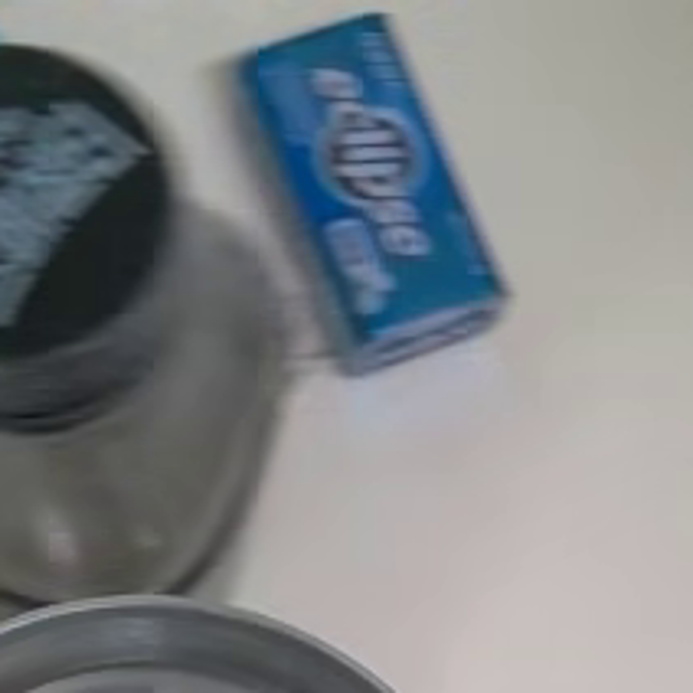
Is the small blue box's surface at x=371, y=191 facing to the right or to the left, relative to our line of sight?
Right.
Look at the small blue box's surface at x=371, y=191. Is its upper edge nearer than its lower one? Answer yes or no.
No.
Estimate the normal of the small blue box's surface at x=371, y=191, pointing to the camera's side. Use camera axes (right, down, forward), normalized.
x=0.12, y=-0.40, z=-0.91
